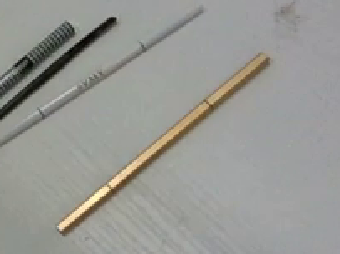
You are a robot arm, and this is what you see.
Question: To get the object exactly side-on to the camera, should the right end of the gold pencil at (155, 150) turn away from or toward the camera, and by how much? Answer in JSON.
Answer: {"turn": "toward", "degrees": 10}

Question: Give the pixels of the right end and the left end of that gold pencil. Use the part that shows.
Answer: (266, 56) and (59, 231)

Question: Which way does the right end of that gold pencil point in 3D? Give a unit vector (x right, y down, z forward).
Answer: x=0.71, y=-0.67, z=0.20

